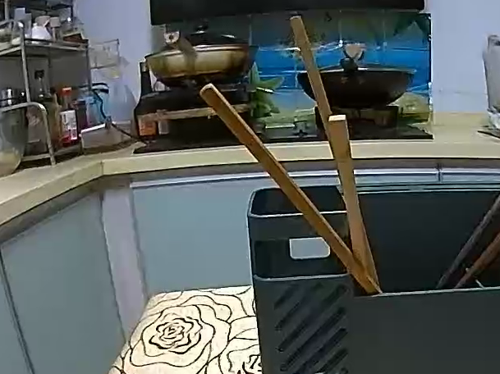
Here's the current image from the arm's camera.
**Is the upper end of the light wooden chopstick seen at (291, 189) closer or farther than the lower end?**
closer

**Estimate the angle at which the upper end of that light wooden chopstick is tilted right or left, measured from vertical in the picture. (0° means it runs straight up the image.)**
39° left

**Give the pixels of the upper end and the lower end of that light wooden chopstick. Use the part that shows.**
(204, 86) and (376, 294)

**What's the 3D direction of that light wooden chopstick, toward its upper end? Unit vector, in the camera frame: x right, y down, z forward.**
x=-0.61, y=-0.70, z=-0.38

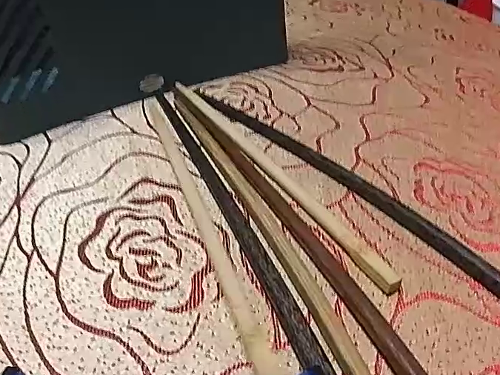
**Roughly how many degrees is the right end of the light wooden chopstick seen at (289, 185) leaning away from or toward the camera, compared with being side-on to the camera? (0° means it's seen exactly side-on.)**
49° toward

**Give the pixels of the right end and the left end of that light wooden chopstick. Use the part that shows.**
(396, 291) and (175, 86)

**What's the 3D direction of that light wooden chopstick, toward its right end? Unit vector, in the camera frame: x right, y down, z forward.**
x=0.49, y=0.50, z=-0.72

